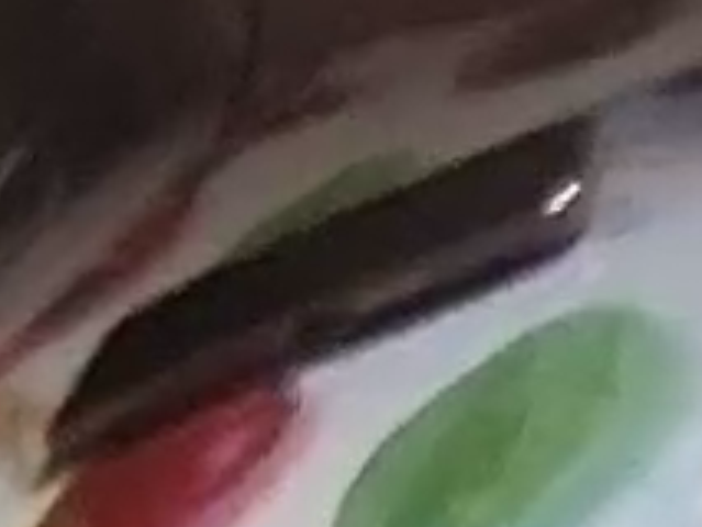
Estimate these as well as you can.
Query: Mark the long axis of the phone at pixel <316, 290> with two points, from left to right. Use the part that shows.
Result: <36, 424> and <606, 173>
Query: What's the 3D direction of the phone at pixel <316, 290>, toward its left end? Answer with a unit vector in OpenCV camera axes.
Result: (-0.88, 0.32, 0.35)
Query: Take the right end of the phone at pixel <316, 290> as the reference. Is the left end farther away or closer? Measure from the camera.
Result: Farther away
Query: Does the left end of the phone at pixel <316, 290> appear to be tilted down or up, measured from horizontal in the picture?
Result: Down
